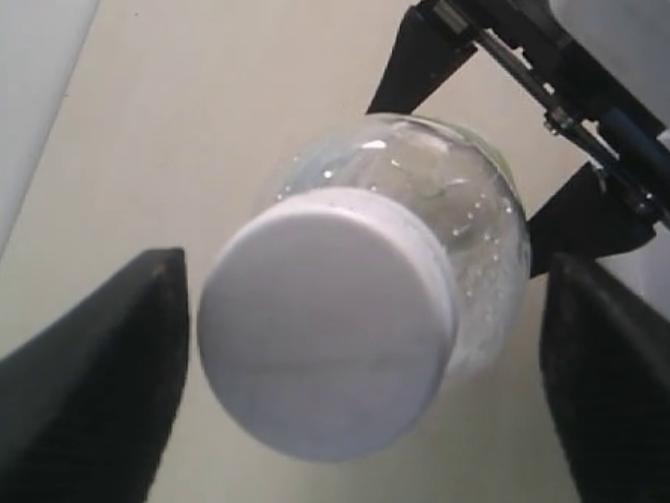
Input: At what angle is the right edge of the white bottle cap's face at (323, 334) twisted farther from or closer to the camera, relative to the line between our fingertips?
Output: Closer by 10 degrees
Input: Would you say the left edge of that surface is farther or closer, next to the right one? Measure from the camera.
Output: Farther
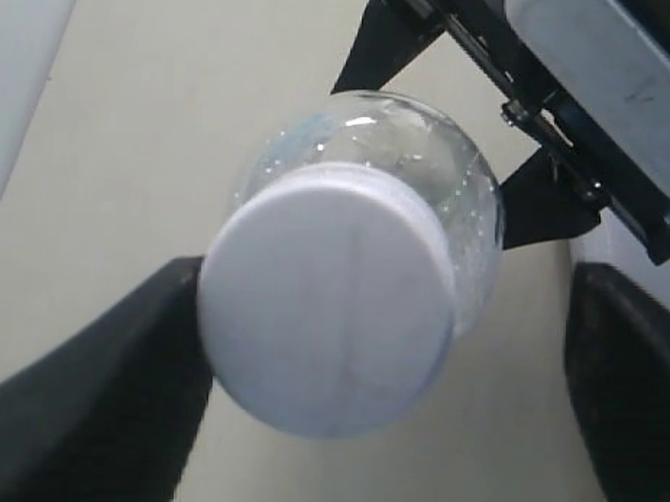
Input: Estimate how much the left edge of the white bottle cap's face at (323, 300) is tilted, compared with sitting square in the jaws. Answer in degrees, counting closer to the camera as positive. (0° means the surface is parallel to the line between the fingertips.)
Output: -4
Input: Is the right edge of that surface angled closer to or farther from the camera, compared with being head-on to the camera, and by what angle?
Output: Closer by 9 degrees
